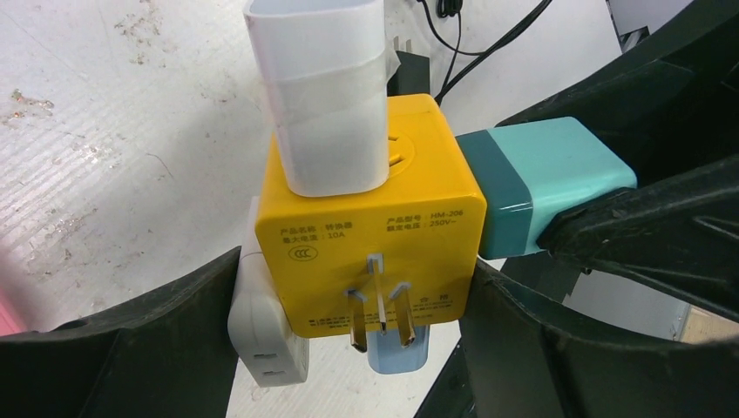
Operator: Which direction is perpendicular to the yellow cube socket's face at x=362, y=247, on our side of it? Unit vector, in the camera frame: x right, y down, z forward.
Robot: (0.10, 0.61, -0.78)
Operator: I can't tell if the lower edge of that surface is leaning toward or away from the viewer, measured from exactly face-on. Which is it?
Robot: Away
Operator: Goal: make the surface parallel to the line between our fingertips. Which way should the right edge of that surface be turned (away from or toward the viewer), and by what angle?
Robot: Turn it 6° toward the viewer
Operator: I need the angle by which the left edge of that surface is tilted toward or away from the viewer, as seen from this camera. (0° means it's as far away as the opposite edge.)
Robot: 7° toward
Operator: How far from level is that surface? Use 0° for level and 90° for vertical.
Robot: 44°
